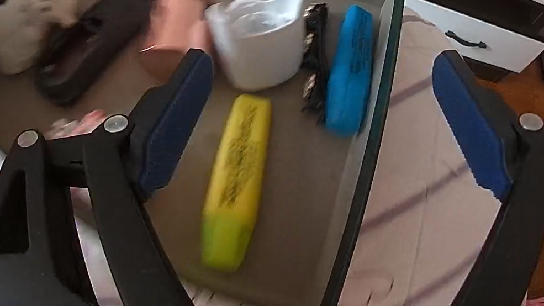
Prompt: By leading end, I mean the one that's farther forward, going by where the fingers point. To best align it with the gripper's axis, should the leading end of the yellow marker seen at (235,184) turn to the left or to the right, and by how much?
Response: Turn it 4 deg to the left.

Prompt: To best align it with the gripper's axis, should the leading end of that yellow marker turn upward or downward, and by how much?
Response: Turn it 24 deg downward.

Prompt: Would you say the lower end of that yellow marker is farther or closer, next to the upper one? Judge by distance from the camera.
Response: Closer.

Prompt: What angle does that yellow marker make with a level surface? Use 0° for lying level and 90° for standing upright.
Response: 5 deg.

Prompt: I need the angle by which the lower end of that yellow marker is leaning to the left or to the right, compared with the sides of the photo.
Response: 10 deg to the left.

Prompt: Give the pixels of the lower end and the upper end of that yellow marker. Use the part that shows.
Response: (221,271) and (252,95)

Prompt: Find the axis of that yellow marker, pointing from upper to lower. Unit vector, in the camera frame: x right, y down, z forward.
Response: x=-0.14, y=0.94, z=-0.32

